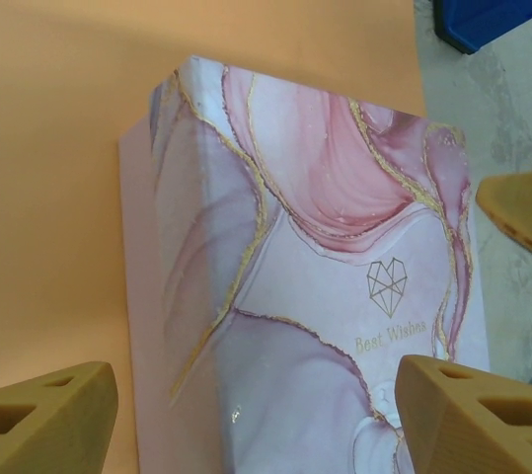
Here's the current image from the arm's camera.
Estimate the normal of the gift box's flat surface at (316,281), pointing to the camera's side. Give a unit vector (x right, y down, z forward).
(0.64, -0.08, -0.76)

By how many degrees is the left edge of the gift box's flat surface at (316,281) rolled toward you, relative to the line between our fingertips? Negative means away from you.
38

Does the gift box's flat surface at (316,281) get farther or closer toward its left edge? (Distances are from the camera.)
closer

